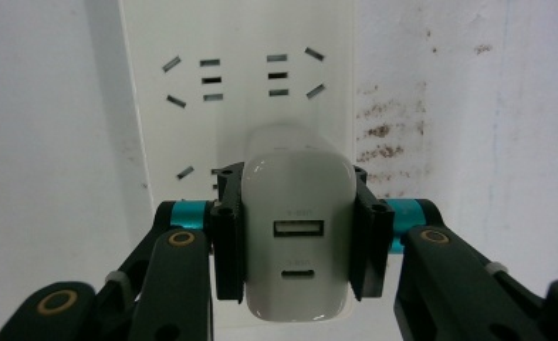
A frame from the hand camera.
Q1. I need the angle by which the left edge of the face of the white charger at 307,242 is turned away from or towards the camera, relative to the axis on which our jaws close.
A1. 1° towards.

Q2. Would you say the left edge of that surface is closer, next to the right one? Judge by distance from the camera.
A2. Yes.

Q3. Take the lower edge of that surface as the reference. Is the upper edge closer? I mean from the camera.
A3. Yes.

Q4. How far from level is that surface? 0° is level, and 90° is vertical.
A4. 1°.

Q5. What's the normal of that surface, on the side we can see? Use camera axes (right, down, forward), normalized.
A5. [0.09, 0.24, -0.97]

